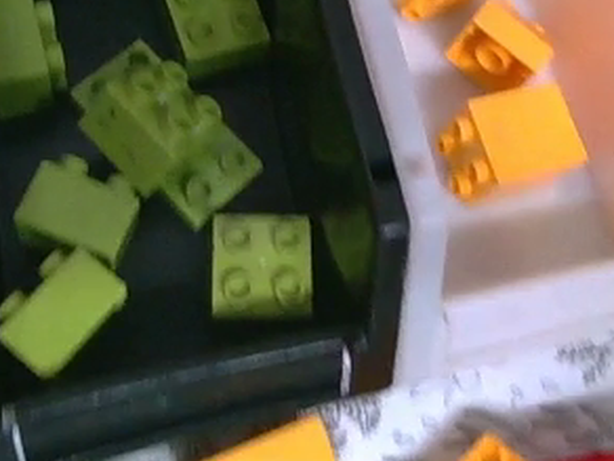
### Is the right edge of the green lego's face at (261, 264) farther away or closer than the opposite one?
Farther away.

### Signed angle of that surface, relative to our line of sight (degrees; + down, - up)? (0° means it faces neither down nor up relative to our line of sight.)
-12

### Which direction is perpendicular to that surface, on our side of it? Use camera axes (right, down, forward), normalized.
(0.20, -0.24, -0.95)

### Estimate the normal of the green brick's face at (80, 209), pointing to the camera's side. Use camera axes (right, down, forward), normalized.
(0.22, -0.21, -0.95)

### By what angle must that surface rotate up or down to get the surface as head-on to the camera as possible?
Turn it 14 degrees down.

